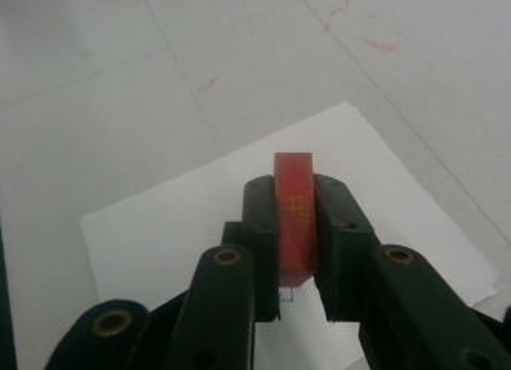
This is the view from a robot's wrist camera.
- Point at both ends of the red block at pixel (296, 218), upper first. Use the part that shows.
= (293, 152) and (299, 286)
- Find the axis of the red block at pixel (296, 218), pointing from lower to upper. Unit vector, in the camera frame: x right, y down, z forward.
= [0.01, -0.89, 0.46]
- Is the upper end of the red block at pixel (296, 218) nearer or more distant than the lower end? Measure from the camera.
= more distant
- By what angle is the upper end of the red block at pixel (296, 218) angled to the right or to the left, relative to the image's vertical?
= to the left by 3 degrees
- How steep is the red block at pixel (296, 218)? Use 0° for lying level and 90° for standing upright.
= 1 degree
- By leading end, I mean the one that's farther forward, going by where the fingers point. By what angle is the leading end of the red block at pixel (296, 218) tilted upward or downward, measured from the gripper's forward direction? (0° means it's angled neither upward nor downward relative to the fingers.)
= upward by 45 degrees
